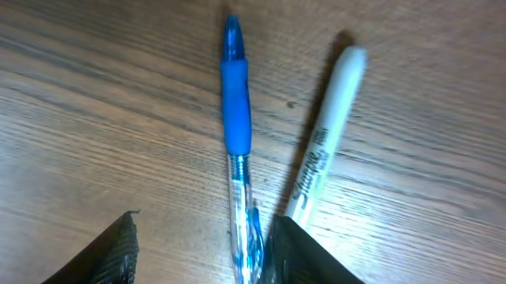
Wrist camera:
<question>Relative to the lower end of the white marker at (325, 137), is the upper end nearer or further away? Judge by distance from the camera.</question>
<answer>nearer</answer>
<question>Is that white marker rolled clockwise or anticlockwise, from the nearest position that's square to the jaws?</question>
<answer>clockwise</answer>
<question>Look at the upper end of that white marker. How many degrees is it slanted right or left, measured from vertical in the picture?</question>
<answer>20 degrees right</answer>
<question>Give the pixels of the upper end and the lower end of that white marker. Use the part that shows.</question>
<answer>(358, 46) and (293, 225)</answer>
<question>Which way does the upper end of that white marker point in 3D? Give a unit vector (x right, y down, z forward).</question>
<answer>x=0.28, y=-0.92, z=-0.28</answer>
